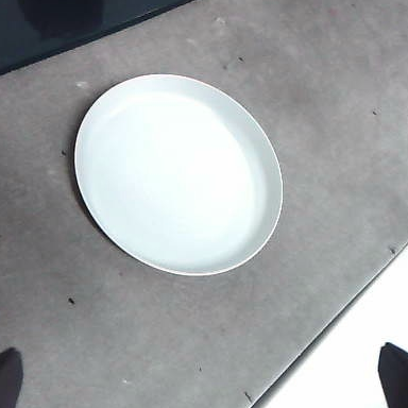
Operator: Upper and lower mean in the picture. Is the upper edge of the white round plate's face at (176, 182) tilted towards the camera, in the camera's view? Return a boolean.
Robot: false
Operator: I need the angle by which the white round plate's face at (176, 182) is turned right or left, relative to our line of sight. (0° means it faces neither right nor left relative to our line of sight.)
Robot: right by 20°
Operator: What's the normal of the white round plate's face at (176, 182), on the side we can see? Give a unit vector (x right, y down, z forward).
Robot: [0.37, -0.37, -0.85]
